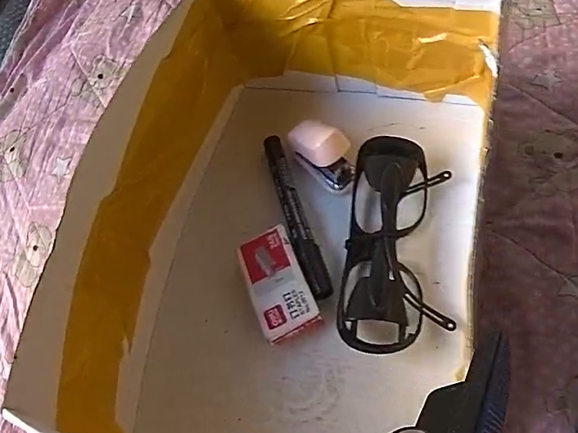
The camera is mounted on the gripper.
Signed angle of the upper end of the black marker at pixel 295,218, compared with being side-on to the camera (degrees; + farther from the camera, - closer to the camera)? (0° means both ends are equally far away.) 36
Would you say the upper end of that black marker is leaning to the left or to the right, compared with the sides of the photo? To the left.
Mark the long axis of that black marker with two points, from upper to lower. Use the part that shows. 270,136 and 325,298
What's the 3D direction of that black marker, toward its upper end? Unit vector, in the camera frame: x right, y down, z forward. x=-0.27, y=-0.77, z=0.58
